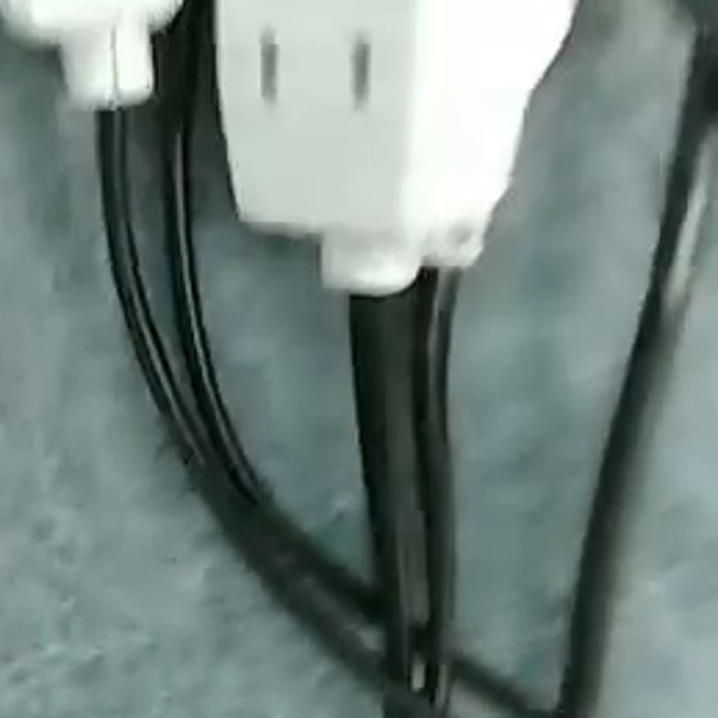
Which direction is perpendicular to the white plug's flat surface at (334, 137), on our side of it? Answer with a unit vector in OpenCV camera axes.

(-0.53, 0.44, -0.73)

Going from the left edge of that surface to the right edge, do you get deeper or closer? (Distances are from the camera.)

Closer.

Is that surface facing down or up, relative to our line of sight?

Down.

